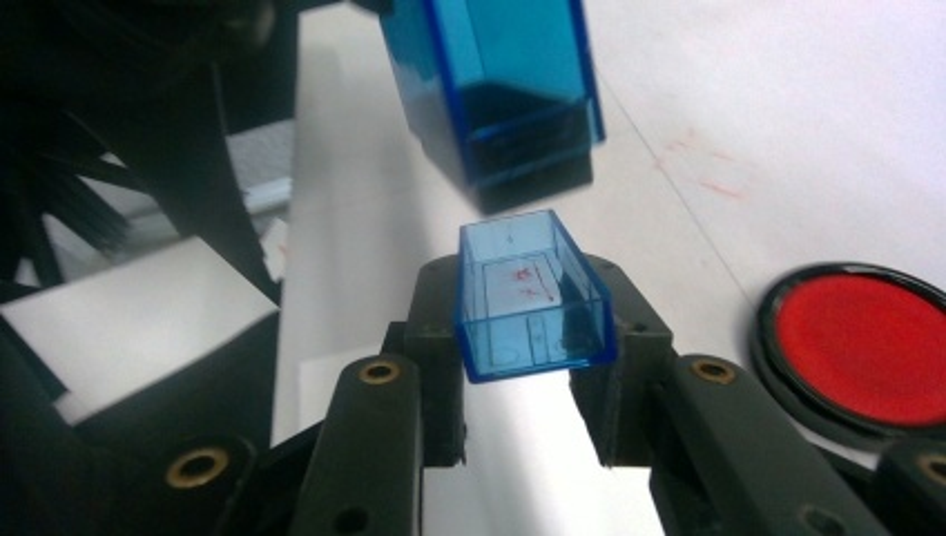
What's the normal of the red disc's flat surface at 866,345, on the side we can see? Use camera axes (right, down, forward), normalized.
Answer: [-0.18, -0.60, -0.78]
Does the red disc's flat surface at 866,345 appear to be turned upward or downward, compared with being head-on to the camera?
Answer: up
